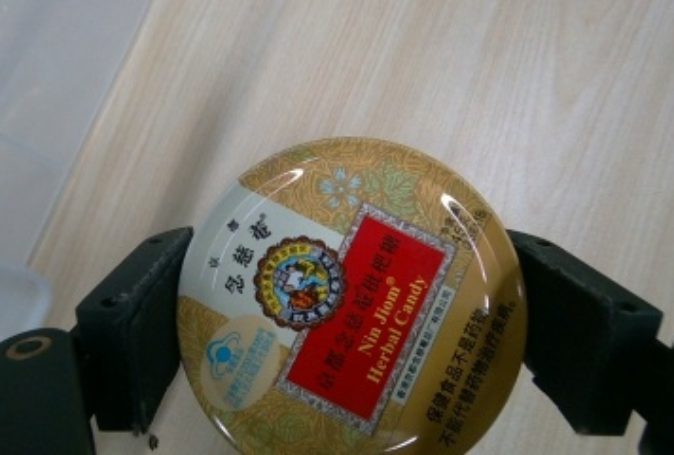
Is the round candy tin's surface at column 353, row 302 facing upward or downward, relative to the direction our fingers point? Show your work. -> Normal (right, down, forward): x=0.06, y=-0.02, z=-1.00
Fingers: x=-0.07, y=-0.30, z=0.95
Result: Upward
